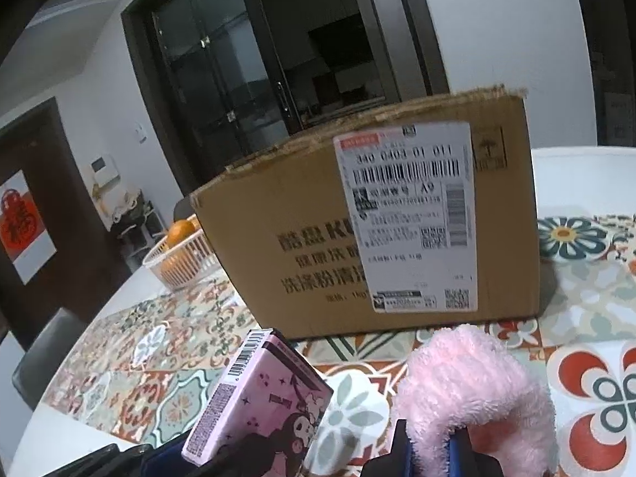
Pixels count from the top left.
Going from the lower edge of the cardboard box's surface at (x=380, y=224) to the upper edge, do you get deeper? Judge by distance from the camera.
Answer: no
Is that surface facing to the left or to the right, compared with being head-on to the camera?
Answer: left
